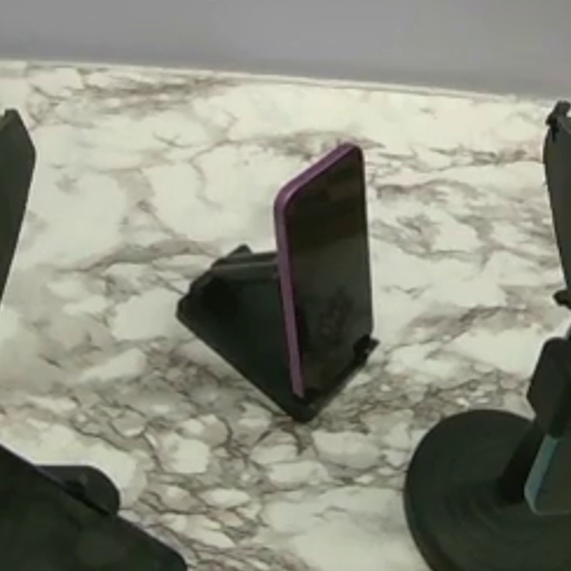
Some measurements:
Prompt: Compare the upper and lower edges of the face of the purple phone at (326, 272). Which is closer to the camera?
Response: the upper edge

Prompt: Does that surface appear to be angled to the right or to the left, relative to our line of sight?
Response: to the right

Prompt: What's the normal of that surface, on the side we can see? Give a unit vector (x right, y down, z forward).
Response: x=0.76, y=0.37, z=-0.53

